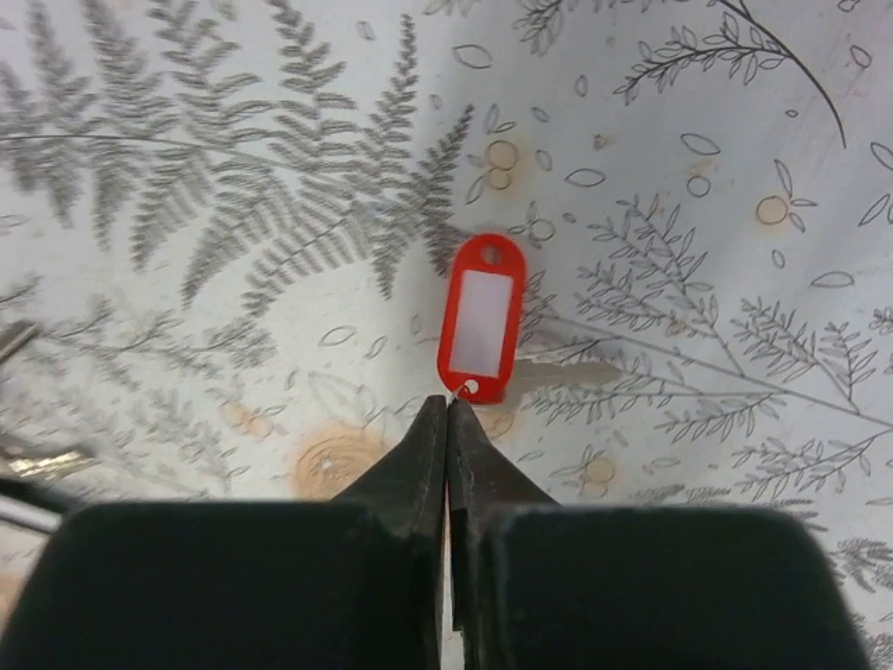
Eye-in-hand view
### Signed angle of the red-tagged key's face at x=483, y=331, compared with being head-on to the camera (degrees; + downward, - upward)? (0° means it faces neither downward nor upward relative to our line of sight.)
0

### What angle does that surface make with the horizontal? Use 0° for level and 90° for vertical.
23°

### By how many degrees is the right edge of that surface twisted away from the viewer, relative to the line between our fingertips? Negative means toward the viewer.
8

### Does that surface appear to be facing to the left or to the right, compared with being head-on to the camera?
To the right

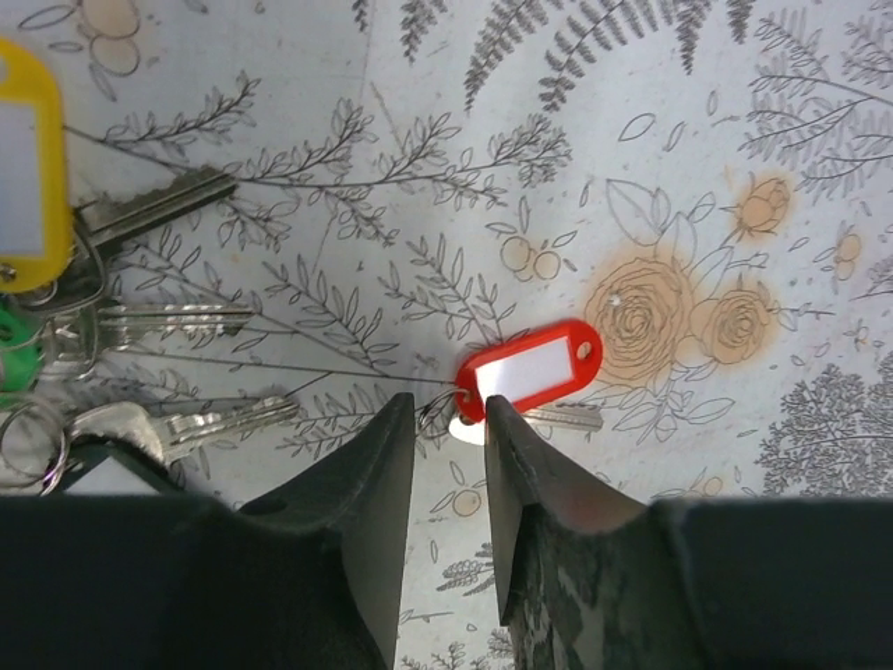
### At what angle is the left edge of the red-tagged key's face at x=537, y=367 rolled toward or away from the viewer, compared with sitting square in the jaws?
Toward the viewer by 21°

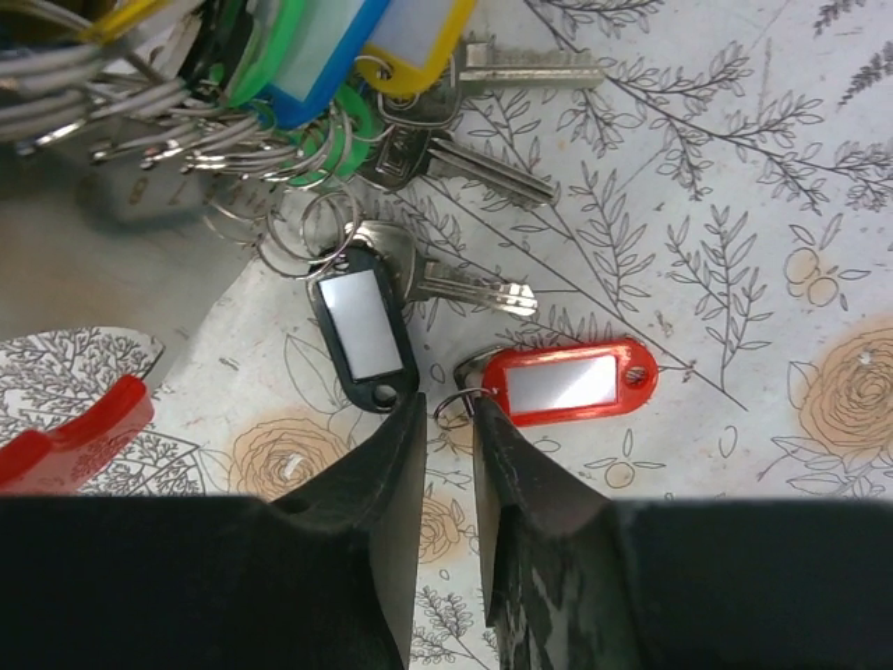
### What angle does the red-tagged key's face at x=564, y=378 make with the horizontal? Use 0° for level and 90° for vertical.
3°

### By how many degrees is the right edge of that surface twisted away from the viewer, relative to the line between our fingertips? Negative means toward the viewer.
2

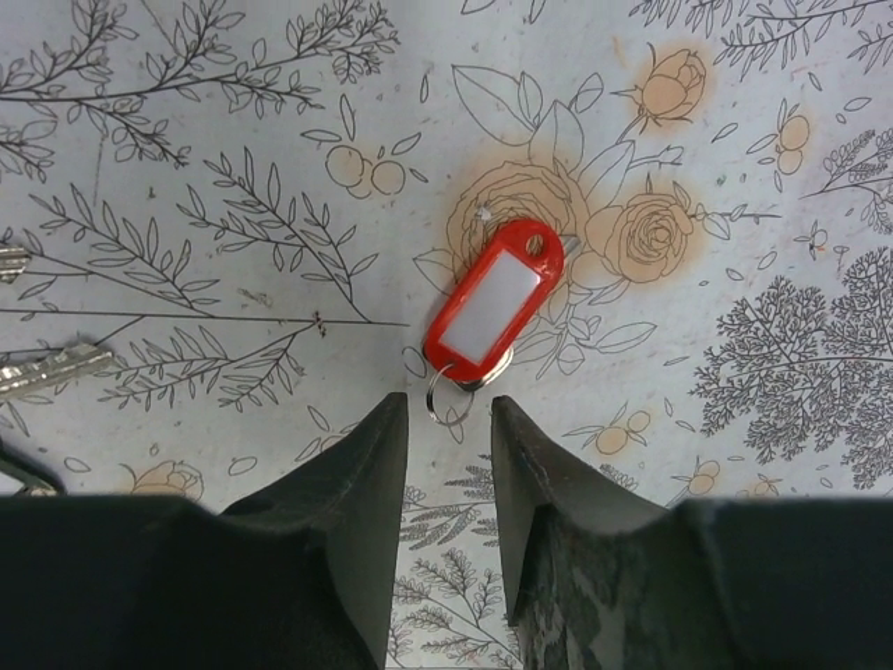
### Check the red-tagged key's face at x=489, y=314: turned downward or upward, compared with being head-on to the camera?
Downward

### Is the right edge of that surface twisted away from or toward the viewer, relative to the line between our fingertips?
Away from the viewer

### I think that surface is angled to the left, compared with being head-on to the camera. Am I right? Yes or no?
No

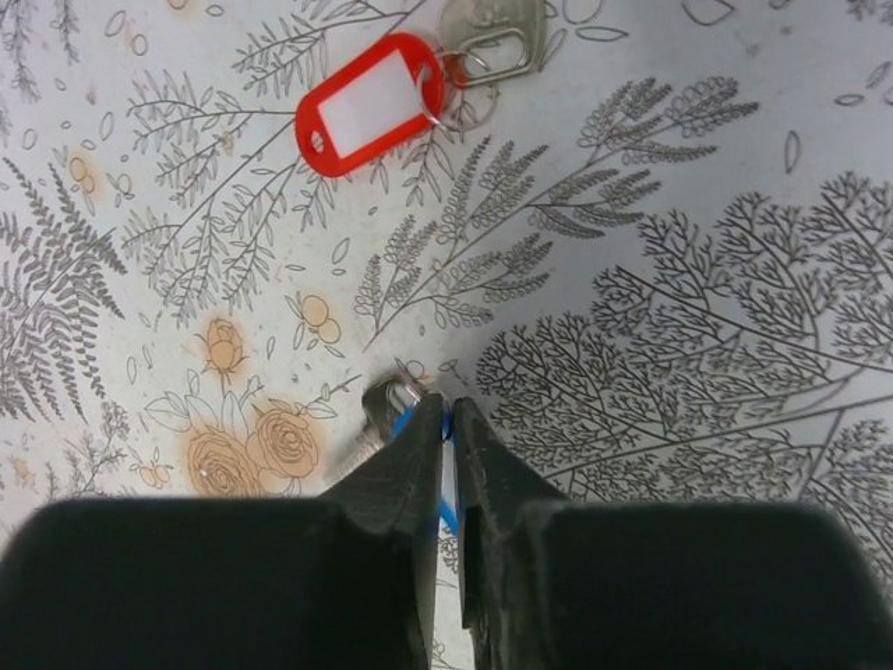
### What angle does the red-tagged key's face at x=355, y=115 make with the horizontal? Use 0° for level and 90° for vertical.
7°

